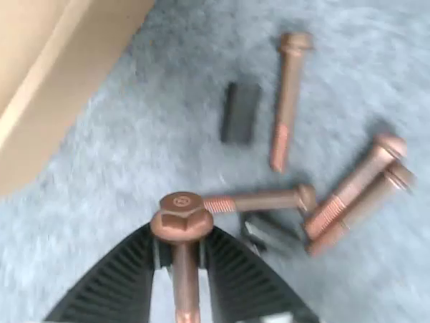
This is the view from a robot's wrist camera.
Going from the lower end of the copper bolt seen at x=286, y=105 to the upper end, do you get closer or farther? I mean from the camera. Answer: closer
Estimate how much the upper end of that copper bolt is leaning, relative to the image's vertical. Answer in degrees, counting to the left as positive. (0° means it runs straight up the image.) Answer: -9
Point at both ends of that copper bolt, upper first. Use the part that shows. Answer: x=298, y=32 and x=276, y=171
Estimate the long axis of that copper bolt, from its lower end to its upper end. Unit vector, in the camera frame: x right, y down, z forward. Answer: [0.07, -0.93, -0.35]
